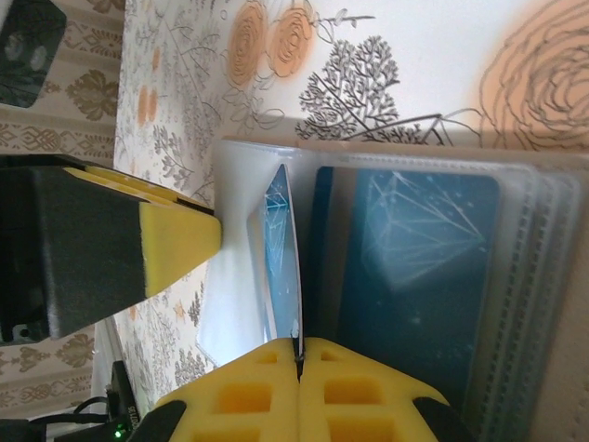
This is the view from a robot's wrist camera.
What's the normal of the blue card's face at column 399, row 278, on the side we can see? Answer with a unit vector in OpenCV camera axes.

[-0.80, 0.04, -0.60]

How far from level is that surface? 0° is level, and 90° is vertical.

3 degrees

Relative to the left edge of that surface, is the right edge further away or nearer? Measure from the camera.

nearer

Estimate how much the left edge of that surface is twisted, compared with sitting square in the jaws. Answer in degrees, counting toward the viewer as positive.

-53

